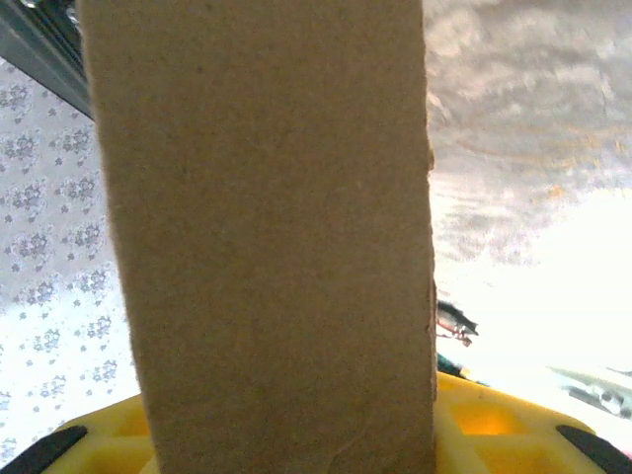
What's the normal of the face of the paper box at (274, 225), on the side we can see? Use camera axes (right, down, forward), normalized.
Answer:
x=0.16, y=0.10, z=-0.98
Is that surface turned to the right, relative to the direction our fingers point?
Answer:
Yes
